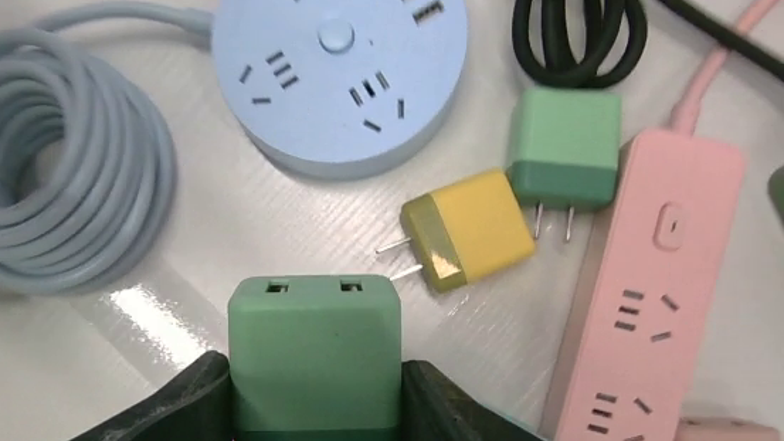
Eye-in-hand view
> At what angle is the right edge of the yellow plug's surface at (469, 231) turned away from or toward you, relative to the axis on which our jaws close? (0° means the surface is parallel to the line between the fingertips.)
toward me by 4°
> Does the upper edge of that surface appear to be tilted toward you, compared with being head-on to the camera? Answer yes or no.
no
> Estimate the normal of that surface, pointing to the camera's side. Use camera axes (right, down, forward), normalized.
(0.05, -0.18, -0.98)
